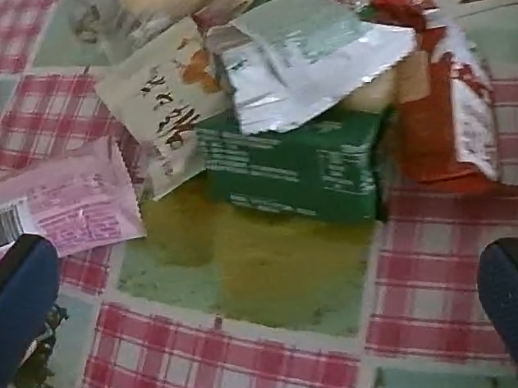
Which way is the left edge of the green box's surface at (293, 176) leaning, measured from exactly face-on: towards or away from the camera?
away

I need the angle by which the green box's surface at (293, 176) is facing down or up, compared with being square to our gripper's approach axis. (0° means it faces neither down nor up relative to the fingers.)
19° down

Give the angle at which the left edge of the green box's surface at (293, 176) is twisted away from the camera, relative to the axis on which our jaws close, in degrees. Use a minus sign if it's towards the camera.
24

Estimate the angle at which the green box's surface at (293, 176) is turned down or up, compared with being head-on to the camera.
43° down

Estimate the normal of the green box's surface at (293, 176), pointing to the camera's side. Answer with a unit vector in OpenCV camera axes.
[-0.41, 0.66, -0.63]

